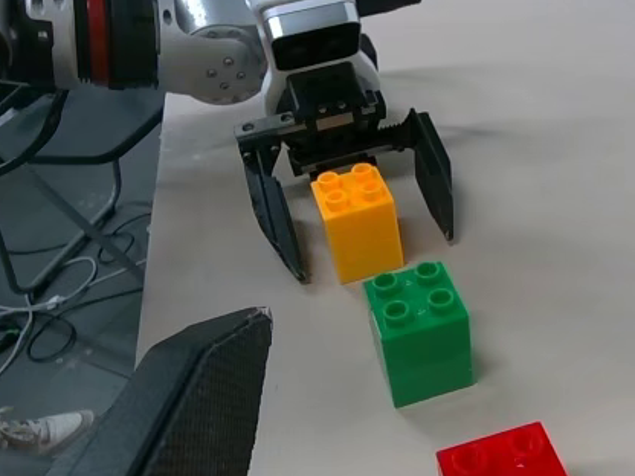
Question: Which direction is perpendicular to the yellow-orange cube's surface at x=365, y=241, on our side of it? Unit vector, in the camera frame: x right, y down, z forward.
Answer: x=0.15, y=0.58, z=-0.80

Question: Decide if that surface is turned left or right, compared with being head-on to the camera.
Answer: right

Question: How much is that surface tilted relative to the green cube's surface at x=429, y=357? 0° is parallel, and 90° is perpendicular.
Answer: 0°

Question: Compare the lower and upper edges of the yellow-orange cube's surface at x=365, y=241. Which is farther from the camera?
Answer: the lower edge

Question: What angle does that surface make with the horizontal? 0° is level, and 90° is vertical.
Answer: 90°

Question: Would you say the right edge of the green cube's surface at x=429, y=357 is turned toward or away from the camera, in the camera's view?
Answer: away from the camera

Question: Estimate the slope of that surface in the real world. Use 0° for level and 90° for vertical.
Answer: 89°

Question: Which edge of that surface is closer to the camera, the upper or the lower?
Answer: the upper edge

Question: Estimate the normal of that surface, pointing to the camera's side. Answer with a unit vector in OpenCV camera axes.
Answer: x=0.15, y=0.58, z=-0.80

